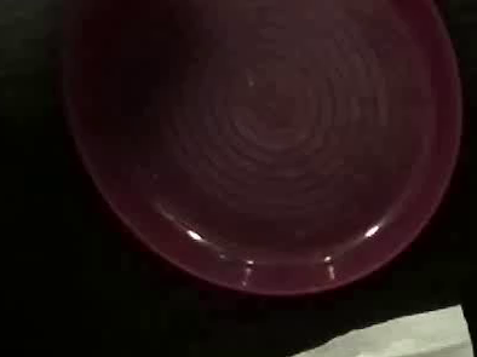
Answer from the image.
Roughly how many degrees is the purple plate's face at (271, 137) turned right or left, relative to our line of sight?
5° left
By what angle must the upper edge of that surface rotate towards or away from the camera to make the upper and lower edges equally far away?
turn it 7° away from the camera
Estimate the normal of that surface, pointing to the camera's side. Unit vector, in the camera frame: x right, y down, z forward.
x=-0.12, y=0.16, z=-0.98
